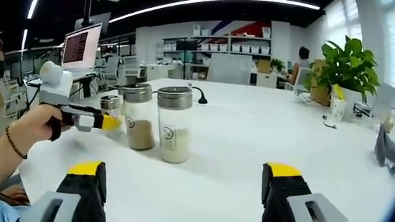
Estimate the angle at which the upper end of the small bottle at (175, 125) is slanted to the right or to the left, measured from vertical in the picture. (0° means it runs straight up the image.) Left by 1°
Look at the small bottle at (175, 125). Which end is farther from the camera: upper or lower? Lower
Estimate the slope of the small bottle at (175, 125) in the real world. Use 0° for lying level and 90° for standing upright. 87°
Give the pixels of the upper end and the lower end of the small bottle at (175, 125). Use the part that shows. (175, 87) and (176, 163)
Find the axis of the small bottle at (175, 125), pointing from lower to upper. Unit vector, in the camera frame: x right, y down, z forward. x=0.02, y=-0.95, z=-0.30
